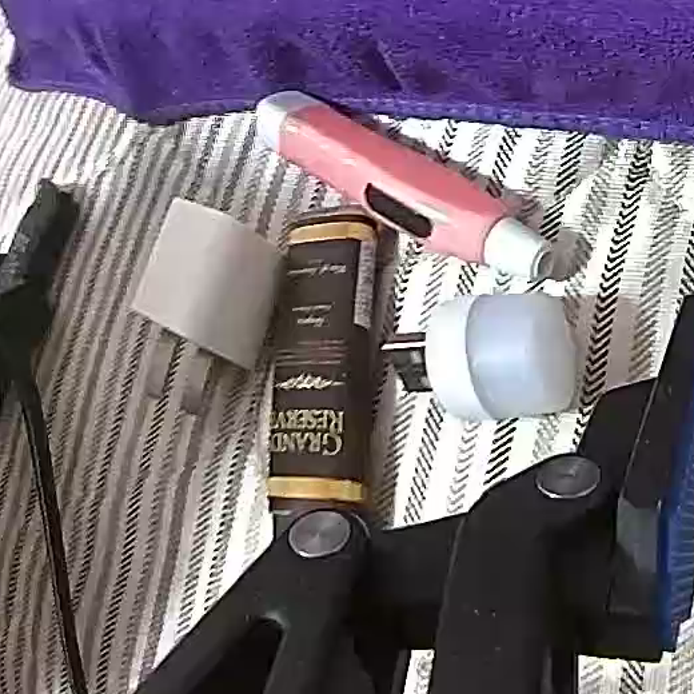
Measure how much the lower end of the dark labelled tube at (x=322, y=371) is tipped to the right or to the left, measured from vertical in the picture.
3° left

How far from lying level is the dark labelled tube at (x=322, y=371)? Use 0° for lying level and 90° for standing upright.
0°

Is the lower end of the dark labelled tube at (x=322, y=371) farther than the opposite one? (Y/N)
N

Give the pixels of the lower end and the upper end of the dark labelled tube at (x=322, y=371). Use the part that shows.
(x=319, y=536) and (x=338, y=207)

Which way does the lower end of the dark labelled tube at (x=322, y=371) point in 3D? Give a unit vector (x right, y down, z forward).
x=-0.09, y=0.95, z=-0.29

